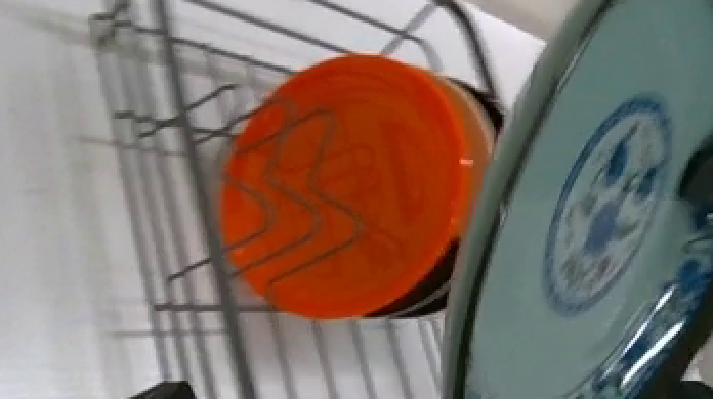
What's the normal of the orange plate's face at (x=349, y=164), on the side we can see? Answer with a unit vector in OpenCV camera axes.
x=-0.43, y=-0.25, z=-0.87
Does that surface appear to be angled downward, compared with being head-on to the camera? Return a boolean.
false
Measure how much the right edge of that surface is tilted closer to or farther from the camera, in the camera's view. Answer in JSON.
{"direction": "closer", "degrees": 27}
